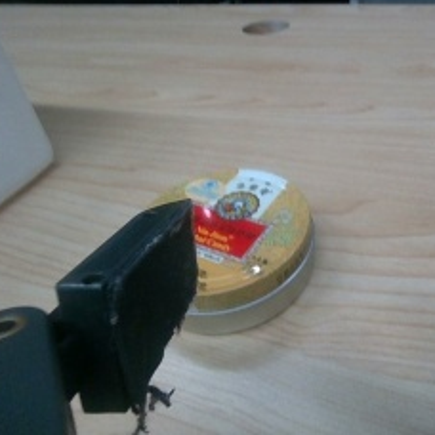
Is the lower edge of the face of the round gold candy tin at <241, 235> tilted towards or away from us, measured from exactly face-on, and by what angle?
47 deg towards us
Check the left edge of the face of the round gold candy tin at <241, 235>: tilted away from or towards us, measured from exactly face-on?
away from us
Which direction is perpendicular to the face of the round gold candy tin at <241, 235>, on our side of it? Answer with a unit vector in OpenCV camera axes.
(-0.21, -0.74, -0.63)
